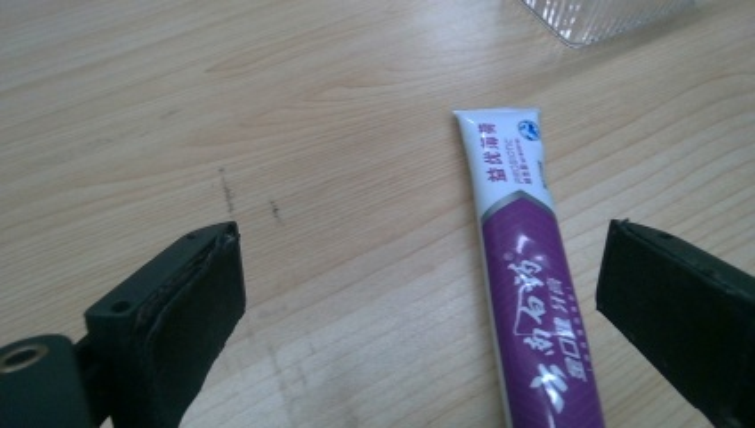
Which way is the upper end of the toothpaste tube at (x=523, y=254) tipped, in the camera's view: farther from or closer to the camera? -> Farther
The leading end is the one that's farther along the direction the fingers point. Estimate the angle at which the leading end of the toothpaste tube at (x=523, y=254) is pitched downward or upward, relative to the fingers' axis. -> Up by 40°
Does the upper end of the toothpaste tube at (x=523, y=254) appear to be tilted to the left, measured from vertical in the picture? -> Yes
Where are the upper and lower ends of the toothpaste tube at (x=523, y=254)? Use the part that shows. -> (x=493, y=101) and (x=555, y=427)
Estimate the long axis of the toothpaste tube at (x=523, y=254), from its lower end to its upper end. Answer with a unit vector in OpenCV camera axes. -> (0.03, -0.85, 0.53)
